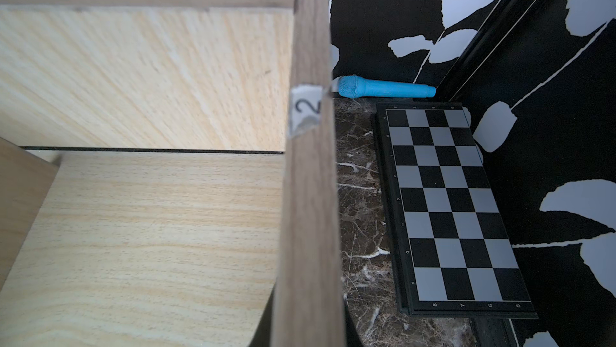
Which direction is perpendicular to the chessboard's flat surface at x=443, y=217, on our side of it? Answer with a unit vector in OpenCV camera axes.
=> (0.01, -0.37, -0.93)
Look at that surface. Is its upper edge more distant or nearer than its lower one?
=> More distant
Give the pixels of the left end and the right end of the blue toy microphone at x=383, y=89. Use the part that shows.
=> x=337, y=85 and x=435, y=92
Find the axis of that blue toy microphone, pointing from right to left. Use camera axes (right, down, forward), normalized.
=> (-0.99, -0.01, -0.17)
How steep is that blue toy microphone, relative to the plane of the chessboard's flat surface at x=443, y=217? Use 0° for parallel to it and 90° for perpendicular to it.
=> 9°
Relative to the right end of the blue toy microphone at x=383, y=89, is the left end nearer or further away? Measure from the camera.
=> Nearer
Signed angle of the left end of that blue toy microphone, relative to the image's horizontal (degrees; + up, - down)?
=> 4
